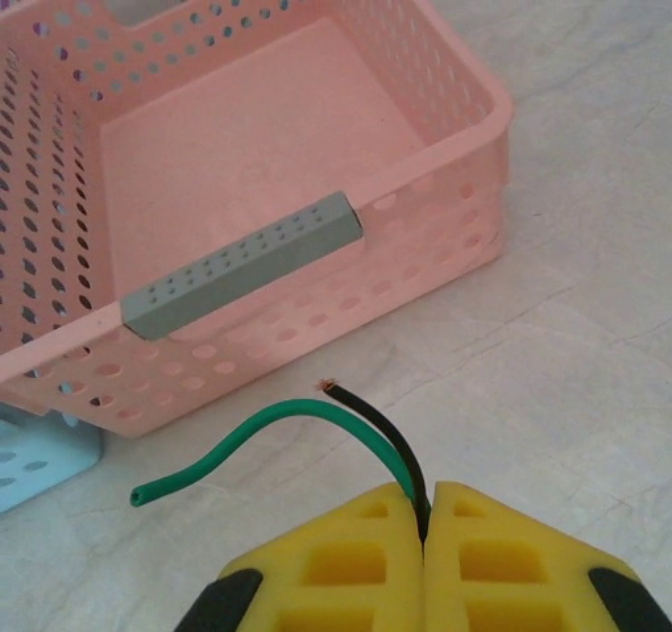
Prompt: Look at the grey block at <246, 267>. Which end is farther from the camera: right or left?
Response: left

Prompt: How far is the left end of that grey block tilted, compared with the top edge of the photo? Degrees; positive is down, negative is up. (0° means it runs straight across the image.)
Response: 27

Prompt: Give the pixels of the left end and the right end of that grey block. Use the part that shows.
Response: <127, 326> and <354, 213>

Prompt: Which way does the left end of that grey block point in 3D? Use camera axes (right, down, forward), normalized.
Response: (-0.89, 0.45, 0.09)

